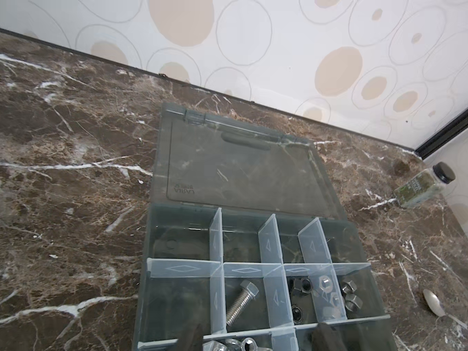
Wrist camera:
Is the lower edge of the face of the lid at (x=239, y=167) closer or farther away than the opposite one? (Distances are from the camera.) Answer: closer
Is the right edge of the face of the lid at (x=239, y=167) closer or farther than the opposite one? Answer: farther
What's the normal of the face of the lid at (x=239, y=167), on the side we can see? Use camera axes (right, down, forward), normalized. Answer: x=0.31, y=-0.59, z=-0.75
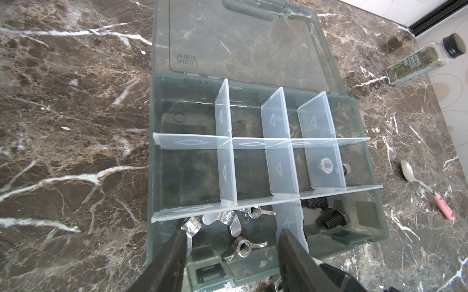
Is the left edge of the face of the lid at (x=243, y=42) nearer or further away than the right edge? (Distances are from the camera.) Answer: nearer
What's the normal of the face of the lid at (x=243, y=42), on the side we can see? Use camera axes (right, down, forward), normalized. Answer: x=0.34, y=-0.22, z=-0.92
